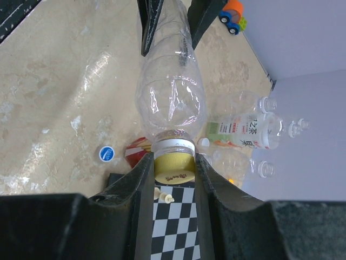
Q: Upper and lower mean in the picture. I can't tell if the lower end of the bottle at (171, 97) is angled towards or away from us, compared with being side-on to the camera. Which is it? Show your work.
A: Ends: lower (171, 183); upper (172, 0)
Axis, upper to lower (right, down, forward): [0.00, 0.92, -0.40]
Result: Towards us.
